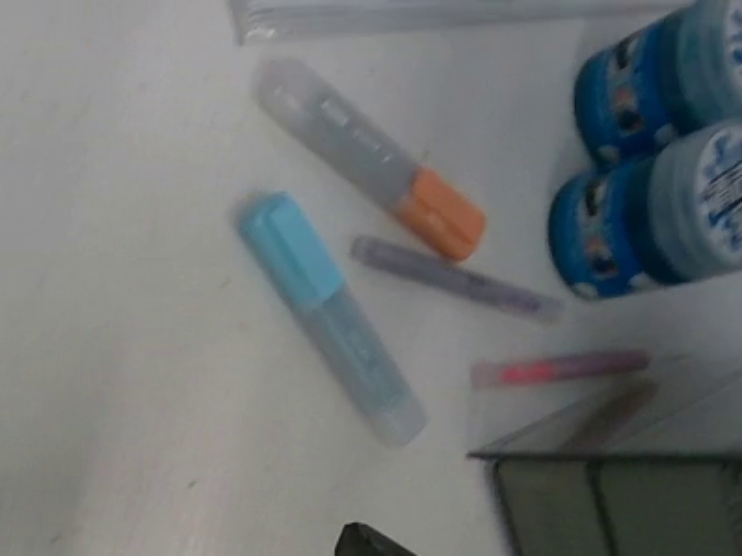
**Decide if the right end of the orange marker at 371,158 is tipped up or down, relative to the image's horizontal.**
down

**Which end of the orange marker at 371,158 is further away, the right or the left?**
right

